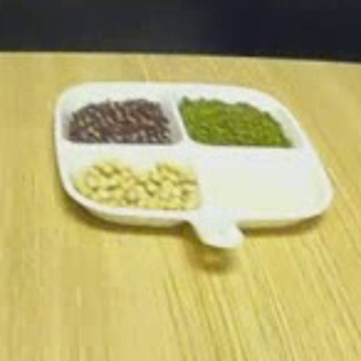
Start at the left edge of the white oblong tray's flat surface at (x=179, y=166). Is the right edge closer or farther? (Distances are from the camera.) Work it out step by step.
Normal (right, down, forward): [0.11, -0.82, -0.56]
Result: farther
